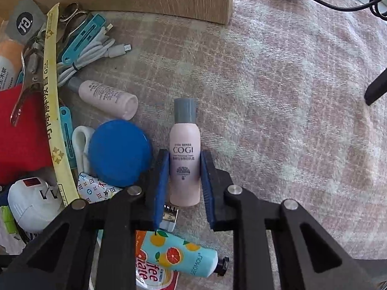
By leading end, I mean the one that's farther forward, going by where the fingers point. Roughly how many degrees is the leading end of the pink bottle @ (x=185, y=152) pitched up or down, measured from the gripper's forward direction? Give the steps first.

Ends: upper (x=184, y=98); lower (x=185, y=206)
Axis, lower to upper (right, down, forward): (-0.02, -1.00, 0.00)
Fingers: (-0.05, -0.45, 0.89)
Result: 63 degrees up

